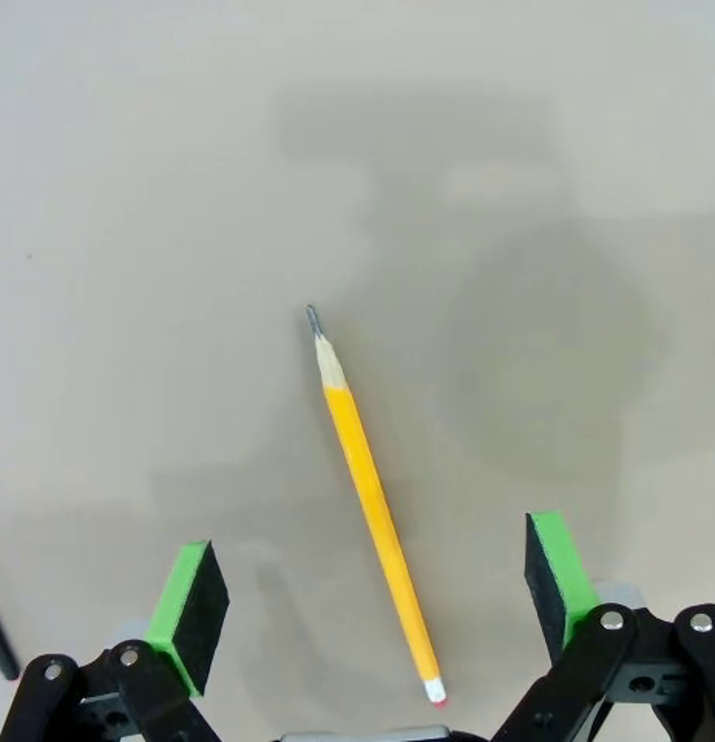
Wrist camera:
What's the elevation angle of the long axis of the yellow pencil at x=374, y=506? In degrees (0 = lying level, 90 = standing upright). 1°
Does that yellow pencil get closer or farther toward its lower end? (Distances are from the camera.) farther
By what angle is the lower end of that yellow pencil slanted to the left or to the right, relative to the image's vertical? right by 18°
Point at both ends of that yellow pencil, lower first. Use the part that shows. x=441, y=706 and x=310, y=306
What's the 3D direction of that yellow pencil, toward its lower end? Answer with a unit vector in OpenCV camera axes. x=0.28, y=0.93, z=0.23
